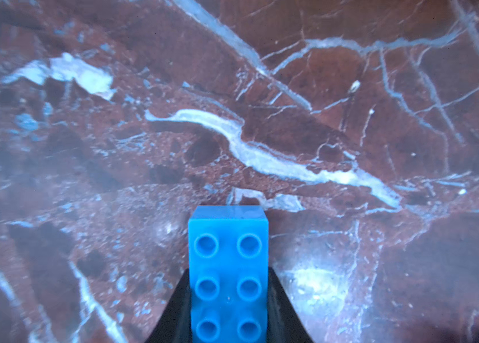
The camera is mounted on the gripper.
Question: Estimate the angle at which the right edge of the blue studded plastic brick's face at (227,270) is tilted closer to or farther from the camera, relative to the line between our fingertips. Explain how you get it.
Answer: Normal (right, down, forward): (0.04, 0.06, -1.00)
Line between the fingertips: (1.00, 0.00, 0.06)
Result: Closer by 1 deg

